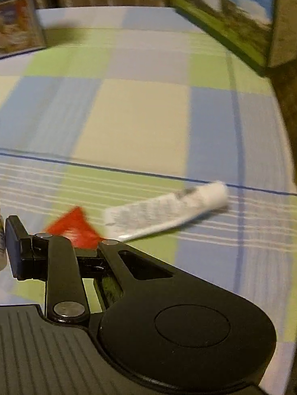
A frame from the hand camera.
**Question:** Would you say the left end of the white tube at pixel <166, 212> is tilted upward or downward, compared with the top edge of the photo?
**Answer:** Downward.

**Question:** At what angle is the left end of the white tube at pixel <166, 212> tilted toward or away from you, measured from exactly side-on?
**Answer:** 5° toward me.

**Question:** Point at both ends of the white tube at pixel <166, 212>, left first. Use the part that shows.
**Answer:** <102, 230> and <227, 191>

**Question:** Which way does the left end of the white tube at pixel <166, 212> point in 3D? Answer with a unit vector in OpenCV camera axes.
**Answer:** [-0.97, 0.26, -0.04]

